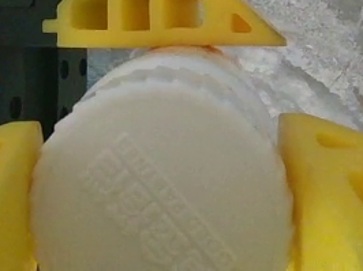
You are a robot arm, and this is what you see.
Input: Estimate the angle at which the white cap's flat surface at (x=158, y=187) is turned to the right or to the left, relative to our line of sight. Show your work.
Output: Normal (right, down, forward): (-0.04, 0.14, -0.99)
Result: 5 degrees left
